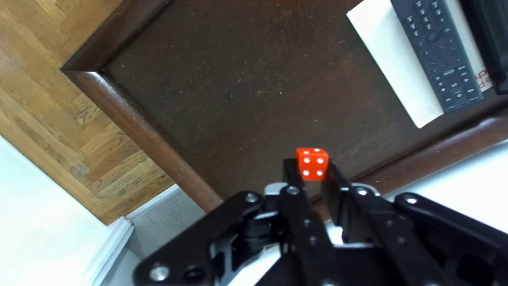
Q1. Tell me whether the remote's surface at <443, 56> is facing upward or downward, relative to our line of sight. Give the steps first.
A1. Normal (right, down, forward): (-0.26, 0.61, -0.75)
Result: down

